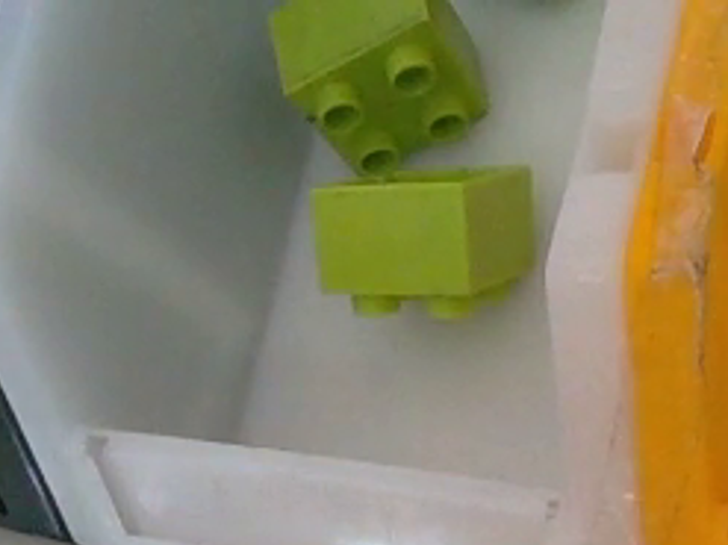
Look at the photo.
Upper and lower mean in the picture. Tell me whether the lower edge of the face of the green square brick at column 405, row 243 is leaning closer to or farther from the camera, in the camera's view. farther from the camera
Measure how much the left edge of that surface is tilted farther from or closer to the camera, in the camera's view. farther from the camera by 26 deg
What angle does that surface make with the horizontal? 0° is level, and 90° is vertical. 39 deg
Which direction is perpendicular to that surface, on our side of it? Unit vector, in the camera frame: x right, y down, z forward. x=-0.46, y=0.25, z=-0.85
